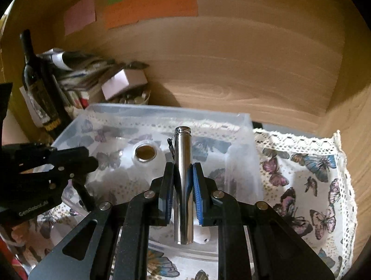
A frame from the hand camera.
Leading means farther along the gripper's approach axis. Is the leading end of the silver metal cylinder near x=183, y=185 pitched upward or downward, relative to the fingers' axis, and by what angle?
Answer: up by 44°
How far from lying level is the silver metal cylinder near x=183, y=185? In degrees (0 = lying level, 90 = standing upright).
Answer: 16°
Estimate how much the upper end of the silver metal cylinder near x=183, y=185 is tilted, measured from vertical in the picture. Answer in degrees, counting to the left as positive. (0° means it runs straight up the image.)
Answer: 1
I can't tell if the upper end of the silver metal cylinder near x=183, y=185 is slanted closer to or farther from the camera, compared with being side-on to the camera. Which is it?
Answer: farther
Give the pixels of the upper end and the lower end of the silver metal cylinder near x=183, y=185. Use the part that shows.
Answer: x=182, y=126 and x=183, y=244
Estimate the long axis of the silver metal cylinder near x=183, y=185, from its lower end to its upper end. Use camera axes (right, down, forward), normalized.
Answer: (-0.02, -0.88, 0.47)
